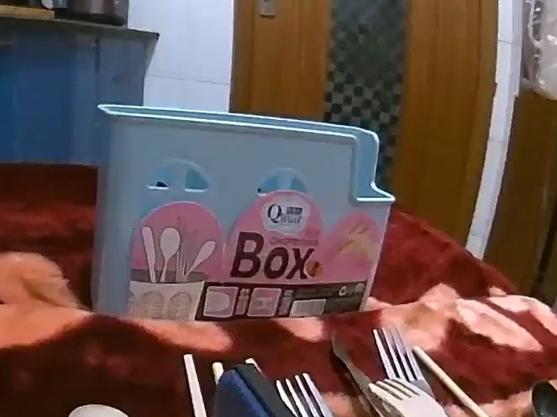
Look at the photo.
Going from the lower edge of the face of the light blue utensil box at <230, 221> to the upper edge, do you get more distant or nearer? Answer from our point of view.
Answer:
nearer
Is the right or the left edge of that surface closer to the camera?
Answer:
left
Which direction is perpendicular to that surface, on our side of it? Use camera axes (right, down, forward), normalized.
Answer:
(0.40, 0.27, -0.87)
